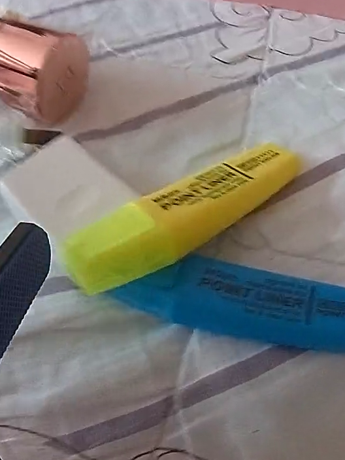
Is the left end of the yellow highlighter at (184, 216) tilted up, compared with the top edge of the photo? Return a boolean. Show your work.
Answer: Ends: left (69, 274); right (297, 153)
Result: False
